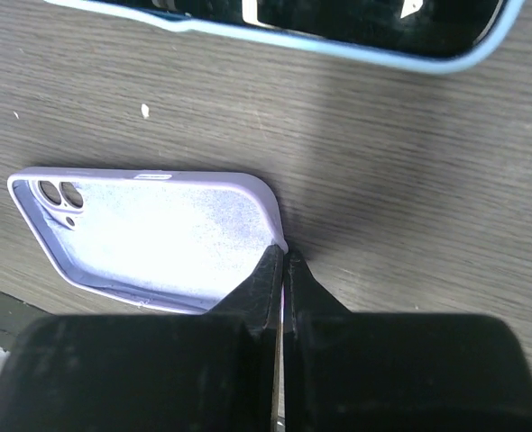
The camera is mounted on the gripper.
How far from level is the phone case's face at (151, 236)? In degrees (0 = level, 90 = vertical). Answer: 1 degree
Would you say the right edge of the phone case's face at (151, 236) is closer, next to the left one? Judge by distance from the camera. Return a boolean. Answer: true
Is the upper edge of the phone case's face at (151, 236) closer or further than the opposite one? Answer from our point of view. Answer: closer
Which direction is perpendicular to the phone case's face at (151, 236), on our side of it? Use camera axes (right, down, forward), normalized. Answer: (-0.40, 0.53, -0.75)
